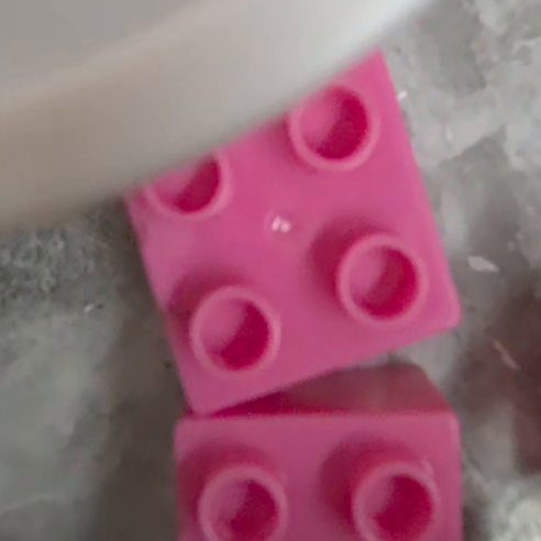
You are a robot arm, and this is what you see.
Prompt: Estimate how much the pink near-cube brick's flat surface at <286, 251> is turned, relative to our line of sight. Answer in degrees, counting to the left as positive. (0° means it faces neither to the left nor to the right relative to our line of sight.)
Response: 1

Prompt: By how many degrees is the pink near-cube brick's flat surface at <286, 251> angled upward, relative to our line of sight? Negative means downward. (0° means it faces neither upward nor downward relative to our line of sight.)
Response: -8

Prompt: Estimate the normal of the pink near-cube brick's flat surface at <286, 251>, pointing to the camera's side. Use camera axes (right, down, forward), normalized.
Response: x=-0.04, y=0.17, z=-0.98

